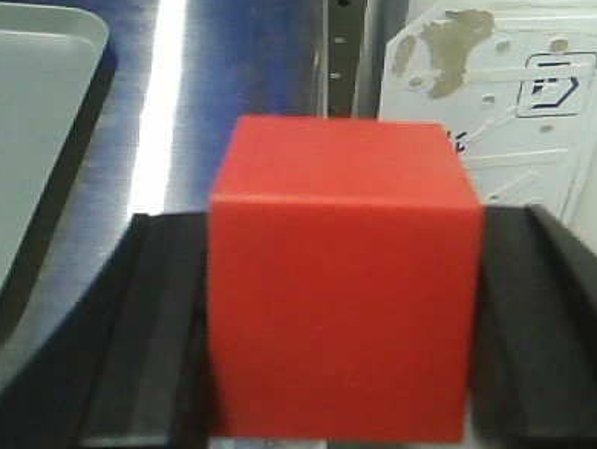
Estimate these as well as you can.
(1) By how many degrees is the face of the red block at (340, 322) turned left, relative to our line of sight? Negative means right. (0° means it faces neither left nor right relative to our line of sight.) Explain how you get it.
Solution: Normal (right, down, forward): [0.00, 0.43, -0.90]
Result: -4
